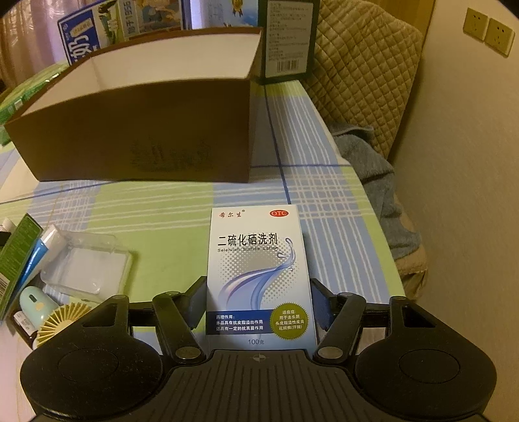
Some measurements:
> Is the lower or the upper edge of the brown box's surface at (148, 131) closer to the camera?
the upper edge
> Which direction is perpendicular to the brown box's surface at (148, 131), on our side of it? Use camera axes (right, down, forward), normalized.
(-0.06, 0.81, -0.59)
